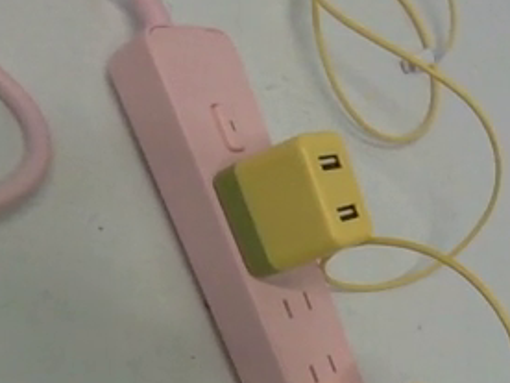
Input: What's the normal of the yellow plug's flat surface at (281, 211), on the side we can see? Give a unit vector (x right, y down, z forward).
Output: (-0.63, 0.16, -0.76)
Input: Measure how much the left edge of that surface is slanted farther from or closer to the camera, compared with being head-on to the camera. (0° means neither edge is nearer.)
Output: 38° farther from the camera.
